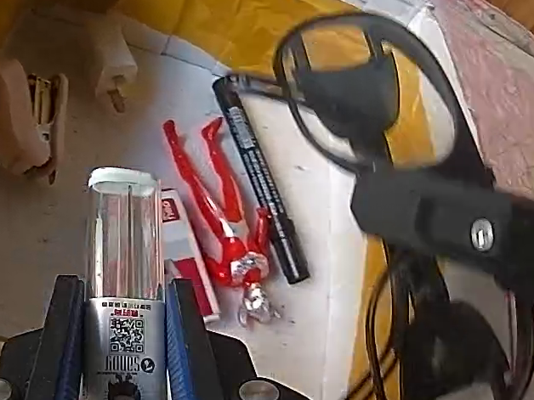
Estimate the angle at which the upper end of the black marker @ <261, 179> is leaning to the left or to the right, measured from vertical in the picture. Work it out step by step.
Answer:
Ends: upper <218, 78>; lower <301, 281>
Result: to the left by 22°
